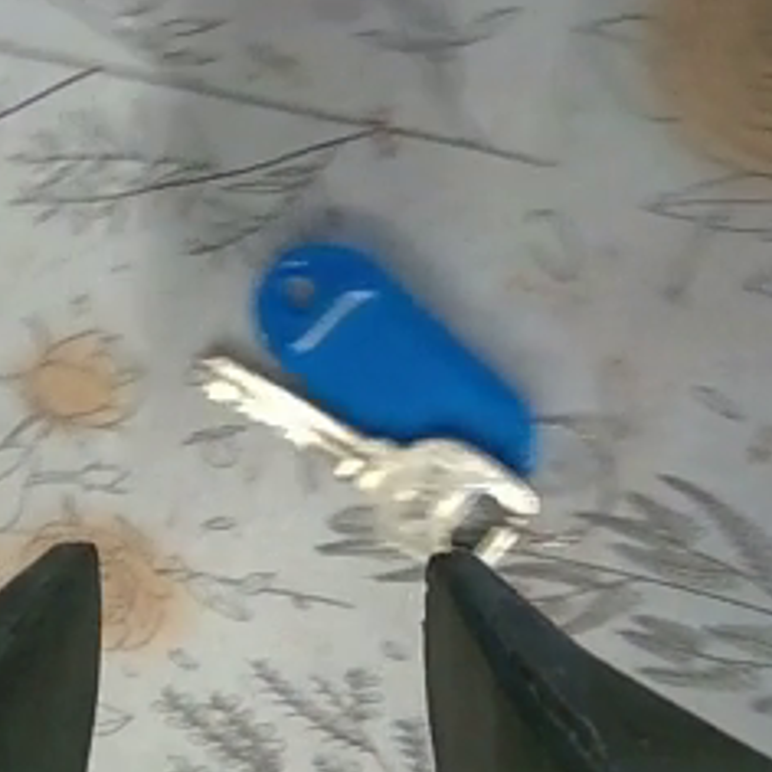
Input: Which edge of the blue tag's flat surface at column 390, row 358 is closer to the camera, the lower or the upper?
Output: Upper
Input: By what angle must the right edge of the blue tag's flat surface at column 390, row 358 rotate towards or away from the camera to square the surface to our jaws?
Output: Turn it away from the camera by 14 deg
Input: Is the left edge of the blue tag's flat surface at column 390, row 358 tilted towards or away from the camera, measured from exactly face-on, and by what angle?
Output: Away by 10 deg
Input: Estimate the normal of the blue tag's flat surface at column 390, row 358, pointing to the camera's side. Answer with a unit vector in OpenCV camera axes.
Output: [-0.16, 0.46, -0.87]
